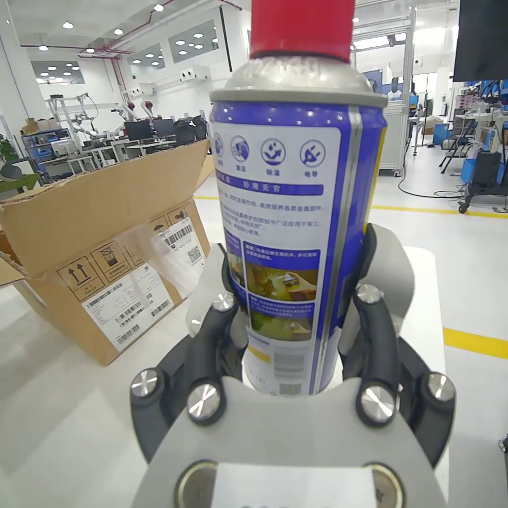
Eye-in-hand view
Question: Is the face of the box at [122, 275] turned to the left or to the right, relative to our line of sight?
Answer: to the right

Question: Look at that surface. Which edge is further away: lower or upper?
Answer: the lower edge

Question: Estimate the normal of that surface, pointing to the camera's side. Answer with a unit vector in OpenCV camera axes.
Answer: [0.81, 0.15, -0.56]

